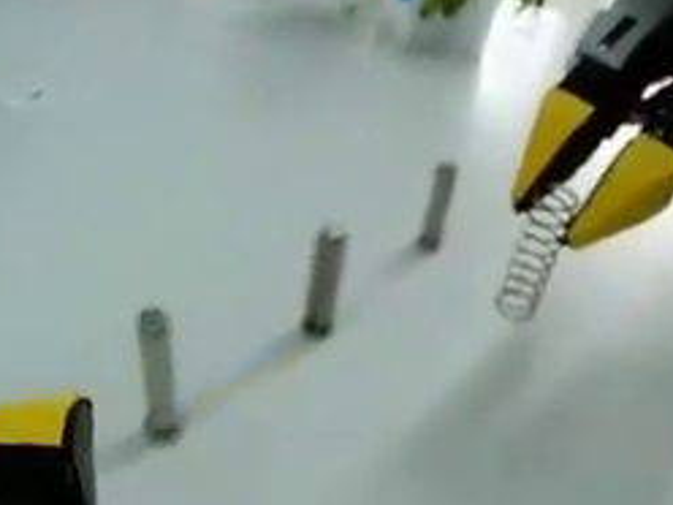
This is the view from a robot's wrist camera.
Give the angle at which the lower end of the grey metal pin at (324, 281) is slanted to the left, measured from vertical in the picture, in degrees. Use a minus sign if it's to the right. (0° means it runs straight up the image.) 10
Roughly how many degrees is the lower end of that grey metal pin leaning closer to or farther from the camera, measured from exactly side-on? farther from the camera by 37°
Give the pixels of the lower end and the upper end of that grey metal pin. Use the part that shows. (315, 336) and (334, 226)
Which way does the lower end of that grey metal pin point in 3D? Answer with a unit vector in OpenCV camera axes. x=-0.15, y=0.82, z=0.55
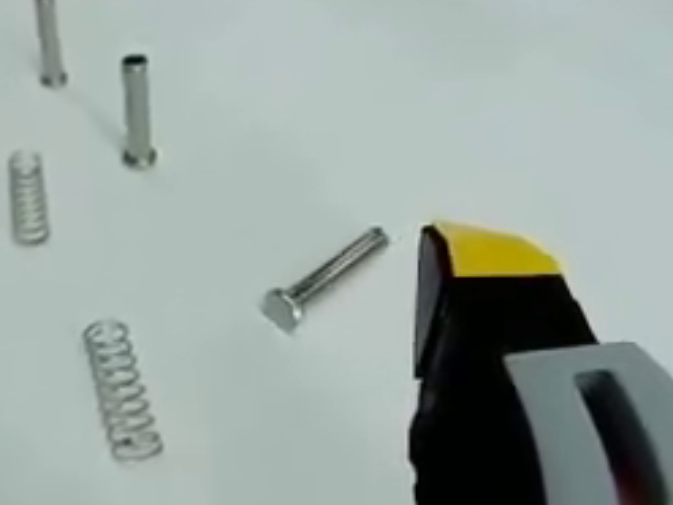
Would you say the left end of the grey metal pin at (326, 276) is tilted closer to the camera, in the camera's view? yes
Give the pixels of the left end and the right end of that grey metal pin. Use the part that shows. (268, 319) and (382, 230)
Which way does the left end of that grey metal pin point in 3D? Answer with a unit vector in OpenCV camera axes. x=-0.63, y=0.49, z=-0.60
